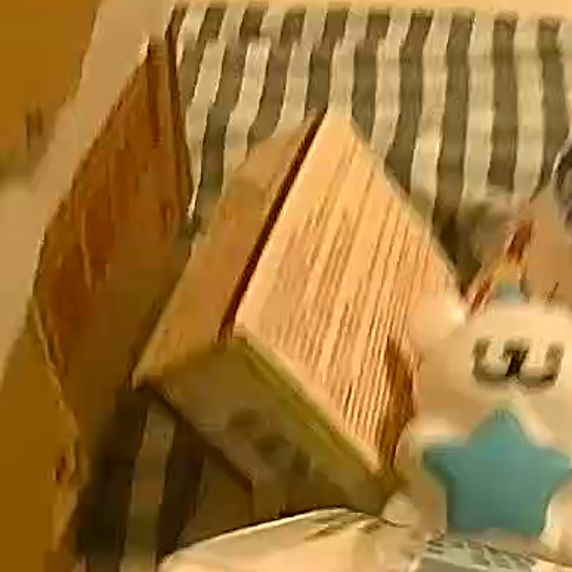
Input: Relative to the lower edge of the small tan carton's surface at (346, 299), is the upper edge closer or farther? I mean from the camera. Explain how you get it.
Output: Normal (right, down, forward): x=0.64, y=-0.51, z=-0.58
Result: Farther.
